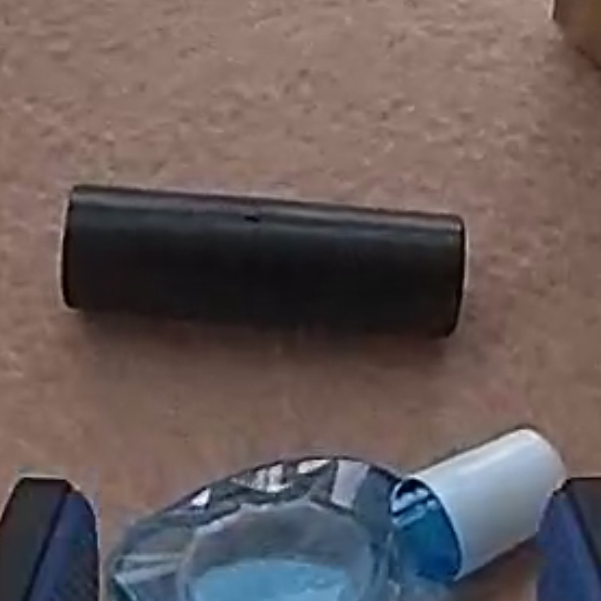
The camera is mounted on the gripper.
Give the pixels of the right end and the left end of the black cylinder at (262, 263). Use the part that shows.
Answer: (463, 280) and (62, 245)
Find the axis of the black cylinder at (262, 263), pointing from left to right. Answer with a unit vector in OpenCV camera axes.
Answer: (1.00, 0.08, 0.04)
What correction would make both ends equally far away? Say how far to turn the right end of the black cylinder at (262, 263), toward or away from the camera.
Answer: 0°.
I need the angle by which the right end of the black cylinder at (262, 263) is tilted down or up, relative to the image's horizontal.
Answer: 5° down.
